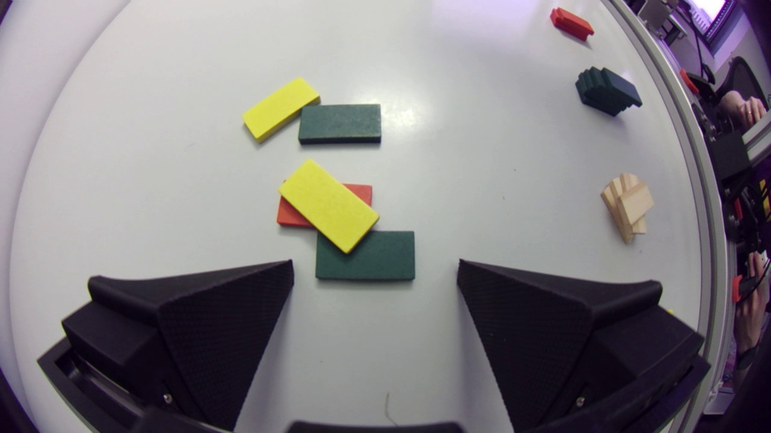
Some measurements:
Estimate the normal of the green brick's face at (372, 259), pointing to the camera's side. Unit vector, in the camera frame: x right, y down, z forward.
(0.08, -0.26, -0.96)
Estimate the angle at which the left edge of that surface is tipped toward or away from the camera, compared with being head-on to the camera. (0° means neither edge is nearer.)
2 degrees toward
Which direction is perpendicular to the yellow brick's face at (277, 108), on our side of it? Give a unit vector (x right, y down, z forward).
(0.09, -0.24, -0.97)
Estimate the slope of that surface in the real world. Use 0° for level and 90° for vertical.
2 degrees
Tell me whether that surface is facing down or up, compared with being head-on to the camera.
up
